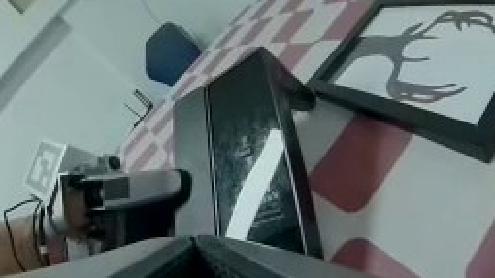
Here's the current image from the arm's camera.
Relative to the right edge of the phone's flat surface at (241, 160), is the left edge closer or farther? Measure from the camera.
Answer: farther
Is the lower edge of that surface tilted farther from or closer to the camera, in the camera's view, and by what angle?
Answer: 15° closer
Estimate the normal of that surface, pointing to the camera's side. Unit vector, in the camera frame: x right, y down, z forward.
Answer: [-0.60, -0.26, -0.76]
